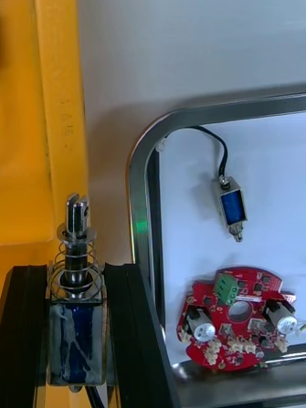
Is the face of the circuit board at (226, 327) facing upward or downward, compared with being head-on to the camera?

Down.

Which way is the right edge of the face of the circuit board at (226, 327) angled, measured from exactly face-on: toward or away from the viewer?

Away.

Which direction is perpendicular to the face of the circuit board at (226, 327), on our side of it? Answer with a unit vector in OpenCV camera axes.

[0.28, 0.41, -0.87]

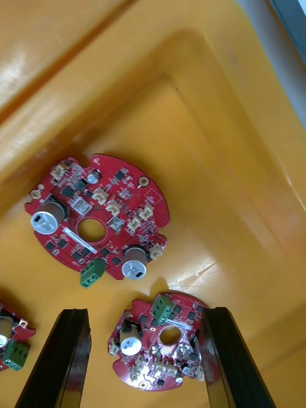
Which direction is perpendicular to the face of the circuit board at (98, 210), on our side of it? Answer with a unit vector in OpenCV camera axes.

[0.00, 0.44, -0.90]

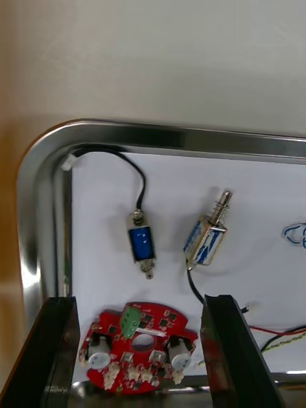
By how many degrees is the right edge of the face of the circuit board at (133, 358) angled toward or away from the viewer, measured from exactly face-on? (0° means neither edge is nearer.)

Away by 12 deg.

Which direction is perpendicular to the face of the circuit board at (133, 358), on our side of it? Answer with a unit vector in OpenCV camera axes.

[0.19, 0.36, -0.91]

